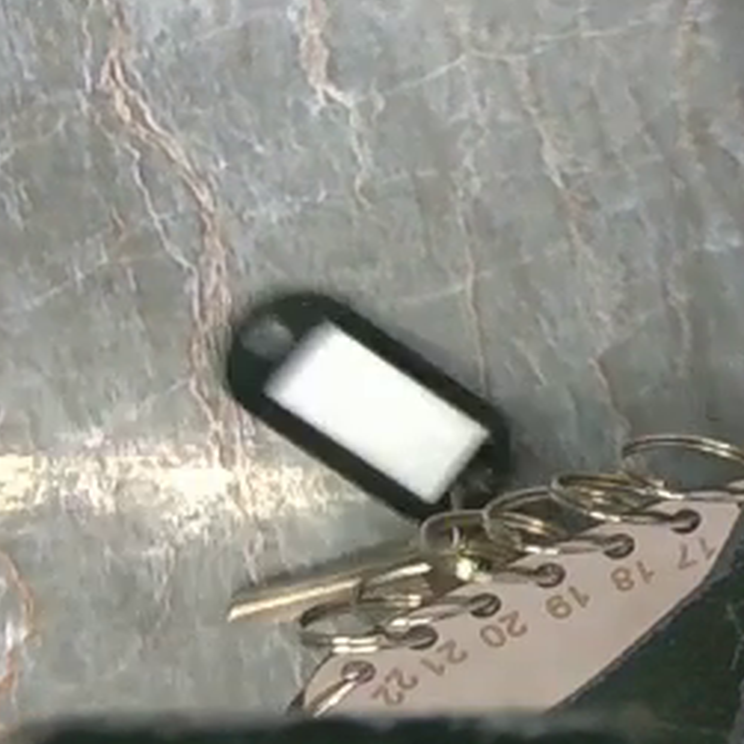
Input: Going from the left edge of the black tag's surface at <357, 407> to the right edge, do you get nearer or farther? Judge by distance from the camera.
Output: Nearer
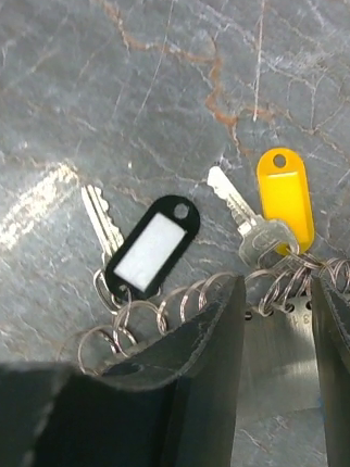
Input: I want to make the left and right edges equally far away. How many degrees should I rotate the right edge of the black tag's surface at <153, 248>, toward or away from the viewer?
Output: Turn it 2° away from the viewer
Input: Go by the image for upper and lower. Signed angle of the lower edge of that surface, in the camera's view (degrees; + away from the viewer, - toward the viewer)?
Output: -3
